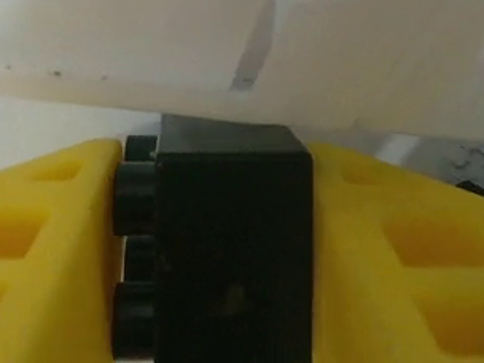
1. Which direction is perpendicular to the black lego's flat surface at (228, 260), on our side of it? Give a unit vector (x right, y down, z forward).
(0.08, 0.33, -0.94)
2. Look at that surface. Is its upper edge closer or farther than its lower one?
closer
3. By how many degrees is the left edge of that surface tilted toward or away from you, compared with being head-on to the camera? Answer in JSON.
{"direction": "toward", "degrees": 4}
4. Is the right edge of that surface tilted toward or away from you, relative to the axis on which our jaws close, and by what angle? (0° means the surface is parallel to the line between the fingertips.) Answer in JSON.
{"direction": "away", "degrees": 2}
